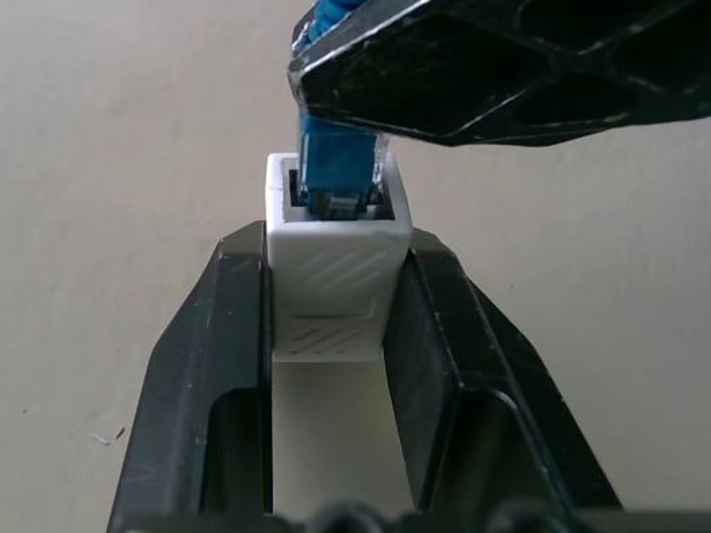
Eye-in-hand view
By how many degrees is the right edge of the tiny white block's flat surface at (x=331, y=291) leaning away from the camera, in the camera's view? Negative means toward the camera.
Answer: 7
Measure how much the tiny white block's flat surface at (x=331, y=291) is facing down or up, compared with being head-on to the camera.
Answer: 45° down.
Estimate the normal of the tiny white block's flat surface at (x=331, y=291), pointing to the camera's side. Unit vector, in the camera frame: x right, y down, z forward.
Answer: [0.12, 0.67, -0.73]
